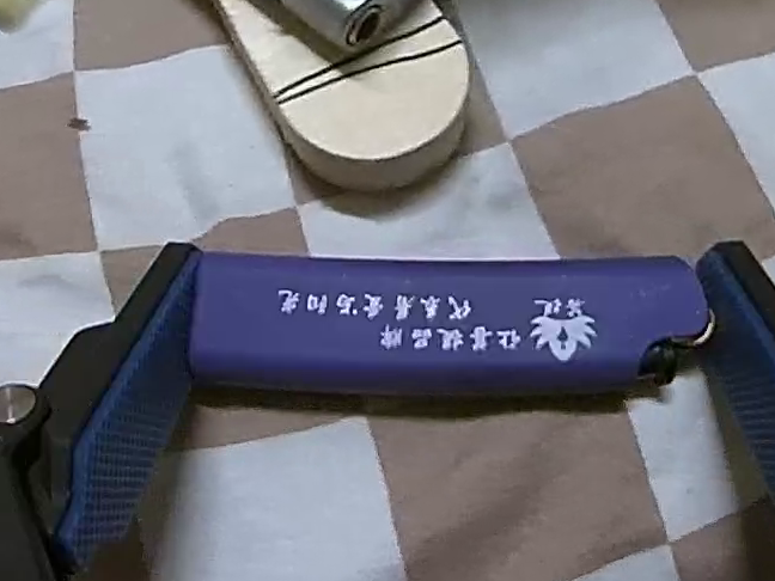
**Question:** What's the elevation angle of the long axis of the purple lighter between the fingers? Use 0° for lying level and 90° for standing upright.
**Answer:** 0 degrees

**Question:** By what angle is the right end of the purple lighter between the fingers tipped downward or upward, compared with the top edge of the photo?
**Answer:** down by 1 degree

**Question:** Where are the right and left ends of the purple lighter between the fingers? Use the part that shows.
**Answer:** (712, 324) and (182, 317)

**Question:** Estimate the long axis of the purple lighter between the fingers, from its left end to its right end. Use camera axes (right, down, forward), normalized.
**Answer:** [1.00, 0.03, -0.09]

